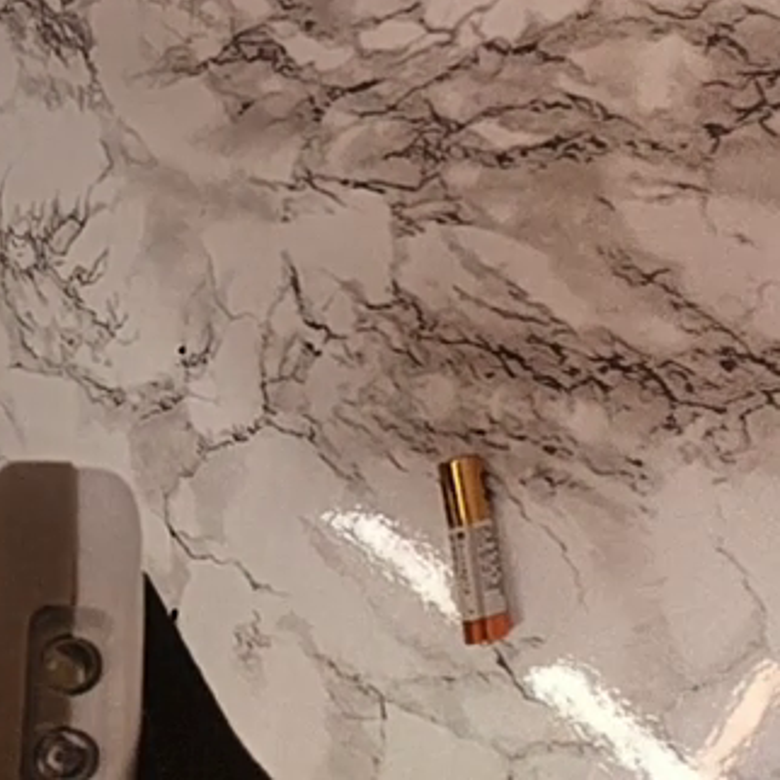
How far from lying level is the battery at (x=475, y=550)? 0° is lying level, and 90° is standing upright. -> 1 degree.
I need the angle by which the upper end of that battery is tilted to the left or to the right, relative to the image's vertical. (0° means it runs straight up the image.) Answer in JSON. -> {"direction": "left", "degrees": 9}
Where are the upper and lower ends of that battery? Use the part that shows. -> (x=458, y=457) and (x=488, y=643)
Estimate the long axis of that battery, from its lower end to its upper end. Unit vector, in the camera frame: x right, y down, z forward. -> [-0.22, -0.95, 0.21]
